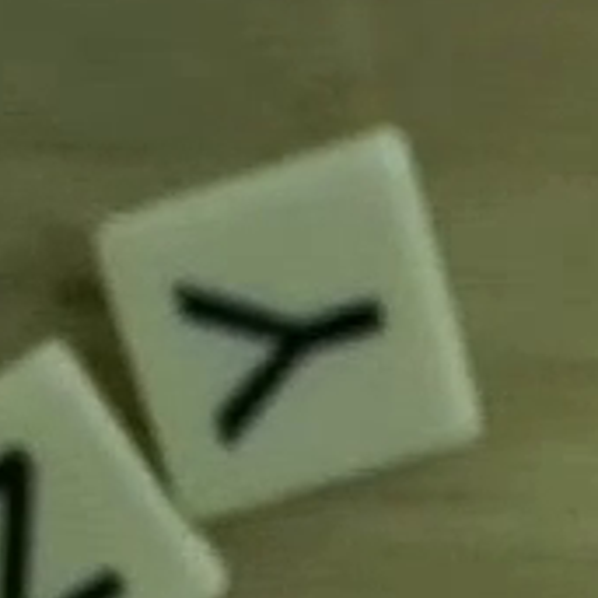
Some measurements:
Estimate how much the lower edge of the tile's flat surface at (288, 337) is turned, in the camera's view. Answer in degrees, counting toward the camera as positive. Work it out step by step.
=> Normal (right, down, forward): [0.01, 0.19, -0.98]
Result: -12
